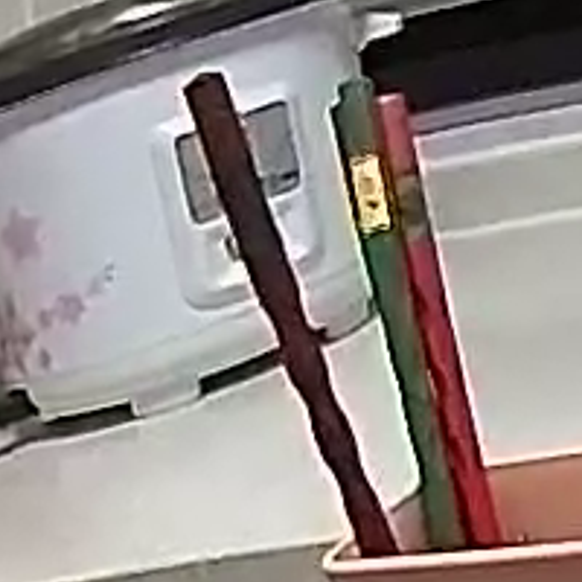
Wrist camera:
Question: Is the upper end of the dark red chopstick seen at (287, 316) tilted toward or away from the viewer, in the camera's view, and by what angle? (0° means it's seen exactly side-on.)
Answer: toward the viewer by 1°

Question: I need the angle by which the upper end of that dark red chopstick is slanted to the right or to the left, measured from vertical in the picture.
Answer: to the left by 21°

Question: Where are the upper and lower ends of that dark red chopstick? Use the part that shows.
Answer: (198, 75) and (385, 557)

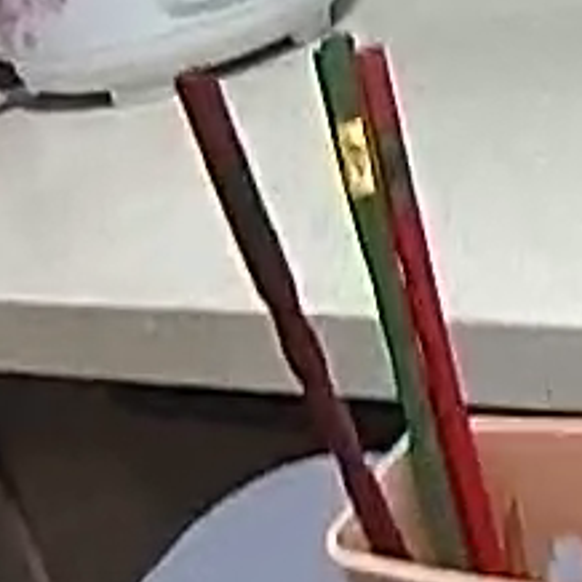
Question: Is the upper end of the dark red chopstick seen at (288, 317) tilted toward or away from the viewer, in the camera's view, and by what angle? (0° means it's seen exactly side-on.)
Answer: toward the viewer by 18°

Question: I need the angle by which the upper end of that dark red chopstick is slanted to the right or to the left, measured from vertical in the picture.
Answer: to the left by 23°

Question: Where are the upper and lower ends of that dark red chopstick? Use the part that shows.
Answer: (190, 70) and (396, 561)

